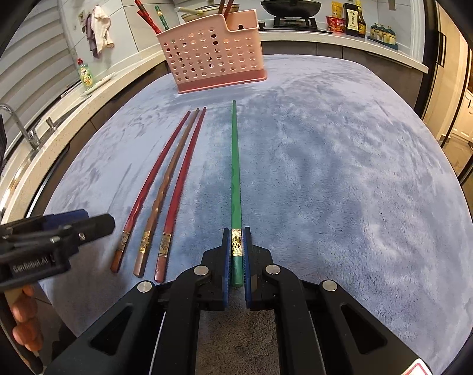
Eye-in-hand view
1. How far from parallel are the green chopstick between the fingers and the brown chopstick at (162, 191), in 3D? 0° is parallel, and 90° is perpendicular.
5 degrees
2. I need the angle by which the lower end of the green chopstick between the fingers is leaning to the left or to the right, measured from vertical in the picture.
1 degree right
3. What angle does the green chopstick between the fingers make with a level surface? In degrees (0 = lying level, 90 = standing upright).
1 degree
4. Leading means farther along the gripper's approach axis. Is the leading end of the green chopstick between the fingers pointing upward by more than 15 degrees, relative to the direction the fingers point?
yes
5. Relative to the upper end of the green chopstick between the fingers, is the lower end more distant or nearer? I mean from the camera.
nearer
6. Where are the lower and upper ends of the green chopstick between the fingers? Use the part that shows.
(237, 287) and (234, 100)
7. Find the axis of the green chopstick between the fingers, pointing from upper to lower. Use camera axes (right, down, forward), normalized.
[0.02, 0.78, -0.62]
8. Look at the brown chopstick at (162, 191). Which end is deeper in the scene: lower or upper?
upper
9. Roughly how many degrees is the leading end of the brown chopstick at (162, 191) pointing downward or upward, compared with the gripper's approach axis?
38 degrees up
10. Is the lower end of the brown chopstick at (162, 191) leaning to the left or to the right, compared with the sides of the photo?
left
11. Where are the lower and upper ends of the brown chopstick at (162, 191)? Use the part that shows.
(137, 276) and (198, 108)
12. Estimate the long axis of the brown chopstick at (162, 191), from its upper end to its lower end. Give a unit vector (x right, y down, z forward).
[-0.07, 0.78, -0.62]
